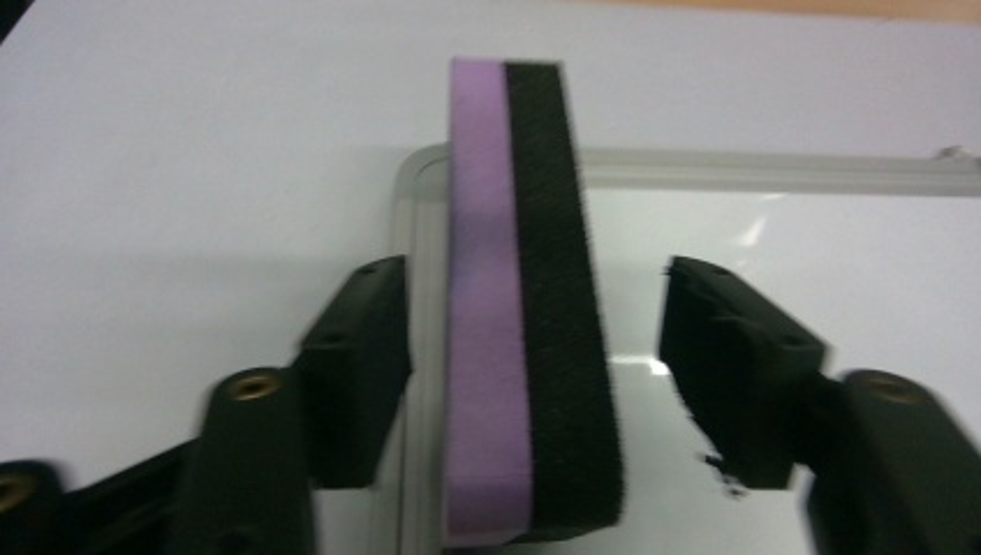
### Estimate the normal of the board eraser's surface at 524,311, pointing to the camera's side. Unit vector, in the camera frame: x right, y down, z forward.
[0.05, -0.51, -0.86]

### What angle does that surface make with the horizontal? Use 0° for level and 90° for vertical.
1 degree

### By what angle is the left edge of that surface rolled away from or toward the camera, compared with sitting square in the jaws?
toward the camera by 3 degrees

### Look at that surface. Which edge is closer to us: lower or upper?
the lower edge

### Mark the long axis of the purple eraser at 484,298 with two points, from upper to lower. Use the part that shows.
476,60 and 493,545

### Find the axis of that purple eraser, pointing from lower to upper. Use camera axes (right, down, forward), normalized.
[-0.04, -0.86, 0.51]

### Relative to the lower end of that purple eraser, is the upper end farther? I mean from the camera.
yes

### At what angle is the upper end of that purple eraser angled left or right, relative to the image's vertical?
left by 2 degrees

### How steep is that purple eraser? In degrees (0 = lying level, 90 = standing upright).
0 degrees

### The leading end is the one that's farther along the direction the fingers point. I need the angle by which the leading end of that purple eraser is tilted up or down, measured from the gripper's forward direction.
up by 41 degrees

